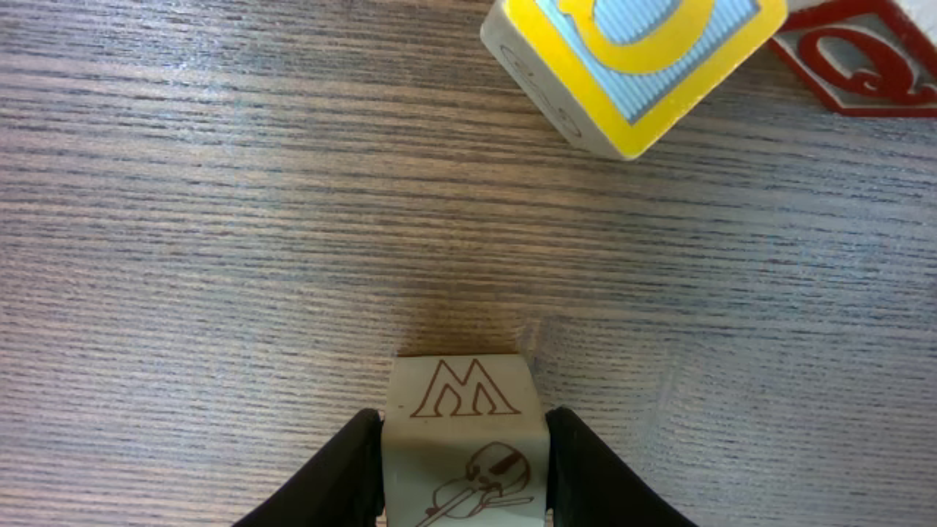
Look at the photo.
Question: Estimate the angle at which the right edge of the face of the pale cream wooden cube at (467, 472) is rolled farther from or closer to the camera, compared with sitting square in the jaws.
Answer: 2° farther

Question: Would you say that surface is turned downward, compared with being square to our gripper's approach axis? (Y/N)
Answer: N

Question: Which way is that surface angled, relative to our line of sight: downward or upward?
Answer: down

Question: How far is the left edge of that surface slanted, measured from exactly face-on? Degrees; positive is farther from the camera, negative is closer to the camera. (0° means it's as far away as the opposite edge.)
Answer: -2

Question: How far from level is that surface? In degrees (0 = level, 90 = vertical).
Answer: 4°

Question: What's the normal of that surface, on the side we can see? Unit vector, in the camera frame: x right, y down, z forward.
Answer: [0.03, 0.23, -0.97]

